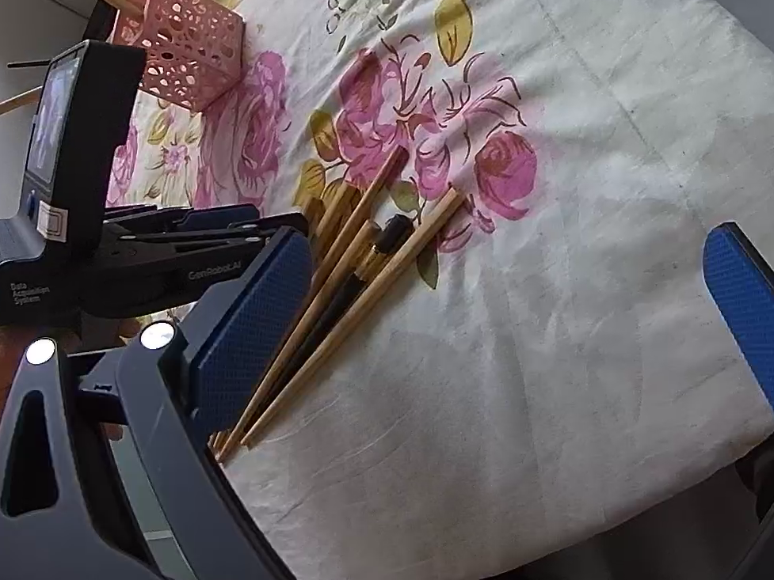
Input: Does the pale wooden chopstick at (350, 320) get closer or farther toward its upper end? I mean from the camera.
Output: Closer.
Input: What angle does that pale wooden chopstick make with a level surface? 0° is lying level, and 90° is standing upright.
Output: 0 degrees.
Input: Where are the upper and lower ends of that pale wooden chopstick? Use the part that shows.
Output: (459, 192) and (243, 444)
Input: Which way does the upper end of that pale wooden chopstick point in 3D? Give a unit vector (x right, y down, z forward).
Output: x=0.57, y=-0.68, z=-0.46
